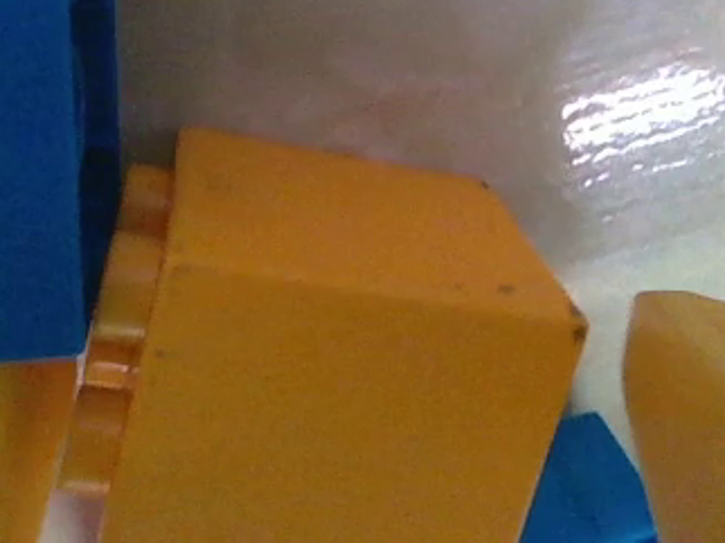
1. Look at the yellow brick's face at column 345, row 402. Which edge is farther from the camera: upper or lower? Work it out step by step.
Normal (right, down, forward): x=0.15, y=0.46, z=-0.88
Result: the lower edge
